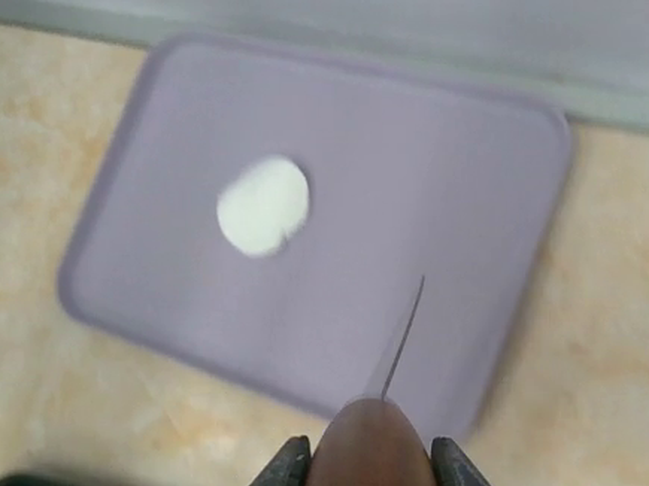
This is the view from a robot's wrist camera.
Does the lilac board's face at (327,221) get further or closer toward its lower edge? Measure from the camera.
closer
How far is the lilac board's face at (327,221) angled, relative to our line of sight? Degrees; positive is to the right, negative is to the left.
-23
